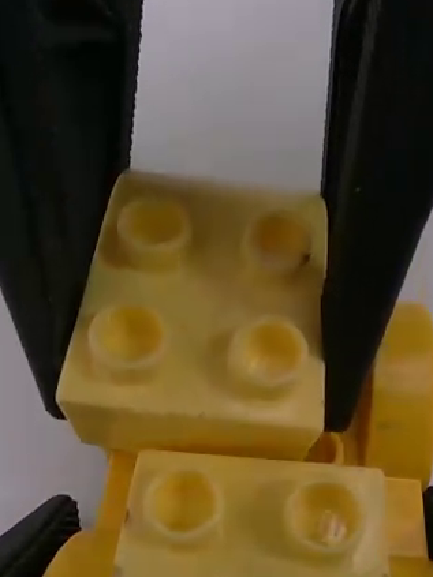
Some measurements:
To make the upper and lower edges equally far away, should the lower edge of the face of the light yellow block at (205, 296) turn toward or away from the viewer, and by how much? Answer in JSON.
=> {"turn": "away", "degrees": 22}
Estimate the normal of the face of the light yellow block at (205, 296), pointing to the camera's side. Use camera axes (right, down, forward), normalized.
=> [0.04, -0.39, -0.92]
